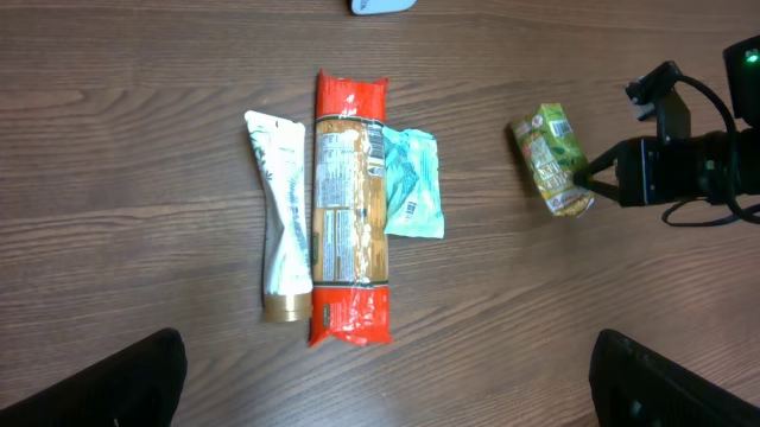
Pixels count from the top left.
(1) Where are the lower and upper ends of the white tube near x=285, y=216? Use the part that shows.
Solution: x=290, y=321 and x=280, y=111
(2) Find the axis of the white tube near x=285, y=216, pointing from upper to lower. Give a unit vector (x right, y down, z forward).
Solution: [0.08, 0.98, -0.16]
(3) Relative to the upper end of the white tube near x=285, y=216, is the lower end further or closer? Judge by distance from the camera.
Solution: Closer.
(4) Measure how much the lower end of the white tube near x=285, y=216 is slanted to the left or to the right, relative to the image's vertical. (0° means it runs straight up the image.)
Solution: To the right by 3 deg.
